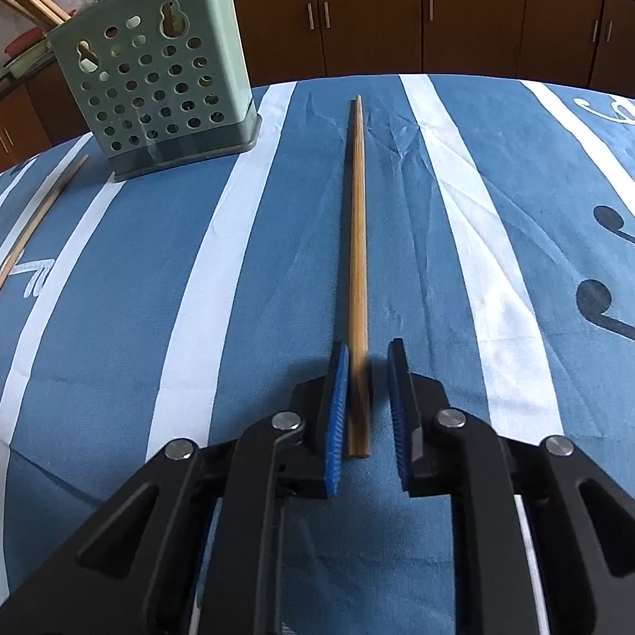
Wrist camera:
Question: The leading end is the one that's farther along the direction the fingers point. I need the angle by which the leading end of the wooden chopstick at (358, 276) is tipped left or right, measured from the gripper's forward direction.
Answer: 2 degrees left

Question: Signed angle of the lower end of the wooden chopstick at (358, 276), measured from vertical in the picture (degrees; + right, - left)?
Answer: 0

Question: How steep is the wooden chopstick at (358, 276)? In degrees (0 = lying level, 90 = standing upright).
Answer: 0 degrees

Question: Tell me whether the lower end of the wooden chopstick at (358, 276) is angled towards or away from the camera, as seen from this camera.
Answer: Towards

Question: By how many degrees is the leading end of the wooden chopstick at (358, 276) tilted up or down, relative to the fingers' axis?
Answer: 35 degrees up

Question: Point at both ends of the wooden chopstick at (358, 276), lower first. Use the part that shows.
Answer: (360, 457) and (358, 95)

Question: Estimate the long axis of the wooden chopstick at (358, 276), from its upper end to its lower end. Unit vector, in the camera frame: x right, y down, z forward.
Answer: x=-0.06, y=0.85, z=-0.52

